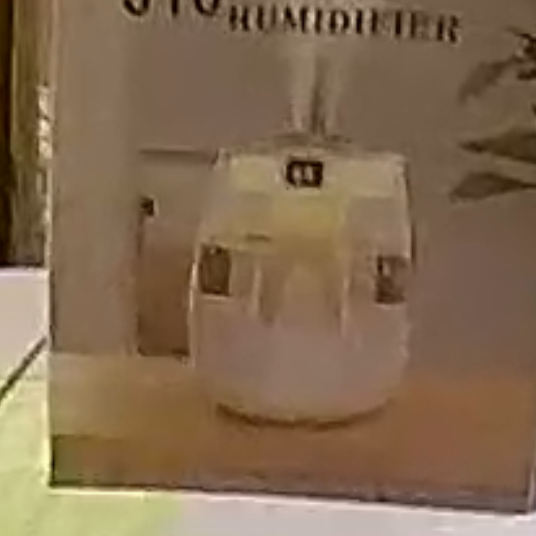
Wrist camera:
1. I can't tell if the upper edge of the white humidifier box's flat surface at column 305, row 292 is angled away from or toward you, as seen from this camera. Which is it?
toward me
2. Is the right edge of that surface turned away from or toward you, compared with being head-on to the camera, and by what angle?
8° toward me
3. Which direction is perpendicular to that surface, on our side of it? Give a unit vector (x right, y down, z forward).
(-0.15, 0.29, -0.94)
